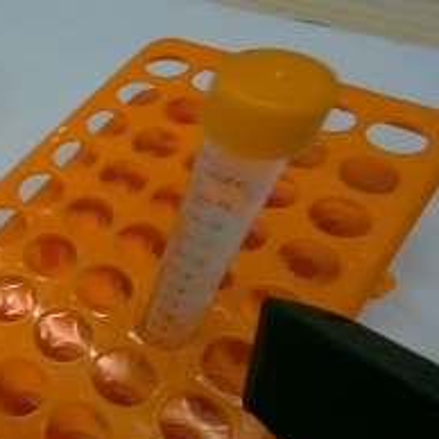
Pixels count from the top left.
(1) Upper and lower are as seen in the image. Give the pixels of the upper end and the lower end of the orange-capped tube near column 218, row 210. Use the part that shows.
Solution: column 289, row 51 and column 158, row 346
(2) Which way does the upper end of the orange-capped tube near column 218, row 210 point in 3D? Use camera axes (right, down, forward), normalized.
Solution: (0.26, -0.67, -0.70)
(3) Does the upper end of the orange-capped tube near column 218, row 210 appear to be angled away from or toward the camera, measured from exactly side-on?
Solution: Toward.
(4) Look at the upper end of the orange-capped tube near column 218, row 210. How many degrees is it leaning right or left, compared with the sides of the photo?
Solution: Right by 24 degrees.
